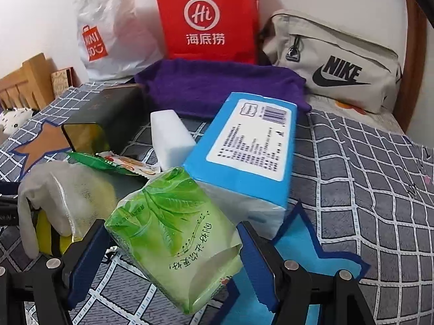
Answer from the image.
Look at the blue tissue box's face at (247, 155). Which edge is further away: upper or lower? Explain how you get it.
Normal (right, down, forward): [-0.01, -0.70, -0.71]
Result: upper

